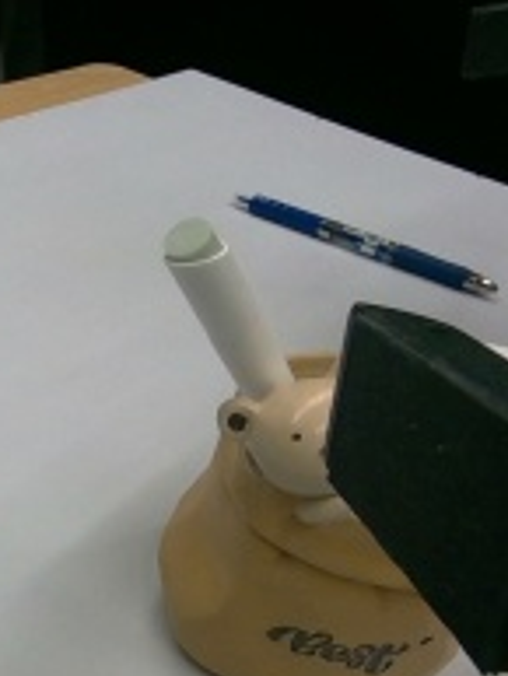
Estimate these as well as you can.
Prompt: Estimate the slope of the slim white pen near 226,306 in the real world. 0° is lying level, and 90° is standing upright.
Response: 54°

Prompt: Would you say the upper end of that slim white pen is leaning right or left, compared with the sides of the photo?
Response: left

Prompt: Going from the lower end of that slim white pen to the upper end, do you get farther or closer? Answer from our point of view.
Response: closer

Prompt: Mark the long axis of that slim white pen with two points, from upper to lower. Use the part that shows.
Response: 179,222 and 273,391

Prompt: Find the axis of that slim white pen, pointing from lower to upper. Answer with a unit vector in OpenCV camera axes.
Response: (-0.34, -0.64, -0.69)

